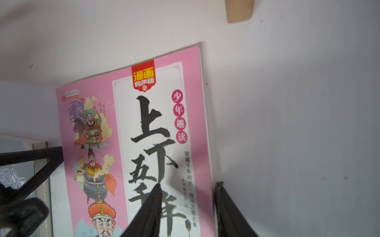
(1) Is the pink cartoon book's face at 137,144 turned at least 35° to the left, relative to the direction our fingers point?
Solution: no
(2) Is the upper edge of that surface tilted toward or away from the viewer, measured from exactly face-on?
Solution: toward
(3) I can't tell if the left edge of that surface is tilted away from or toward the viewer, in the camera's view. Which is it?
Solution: away
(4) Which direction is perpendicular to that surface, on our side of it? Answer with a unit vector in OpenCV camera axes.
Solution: x=-0.34, y=0.08, z=-0.94
